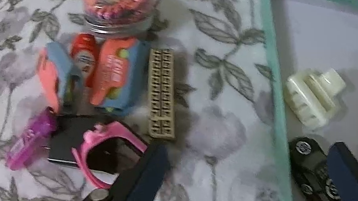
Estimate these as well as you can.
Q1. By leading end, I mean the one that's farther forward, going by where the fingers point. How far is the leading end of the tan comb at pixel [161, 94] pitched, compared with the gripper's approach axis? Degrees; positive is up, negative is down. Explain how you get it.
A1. Ends: upper [163, 48]; lower [160, 140]
Axis, lower to upper (right, down, forward): (0.00, -0.93, 0.36)
Fingers: (0.25, -0.34, 0.91)
Result: 50

